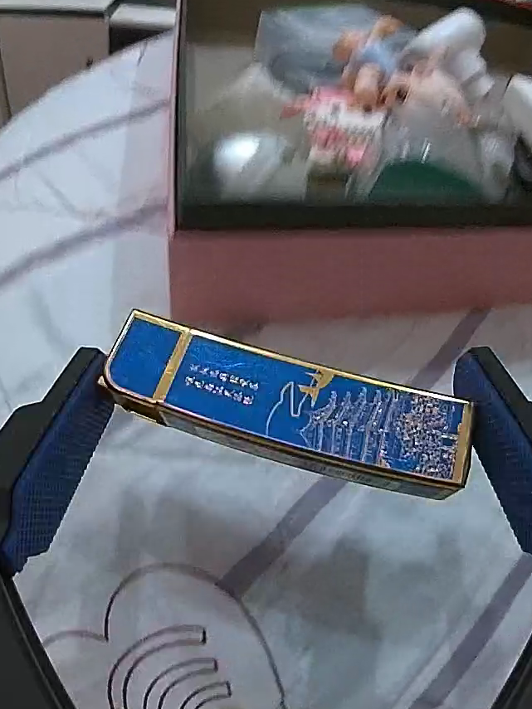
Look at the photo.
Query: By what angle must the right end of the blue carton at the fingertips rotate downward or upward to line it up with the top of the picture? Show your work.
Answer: Ends: right x=473, y=459; left x=110, y=347
Result: turn it up by 17 degrees
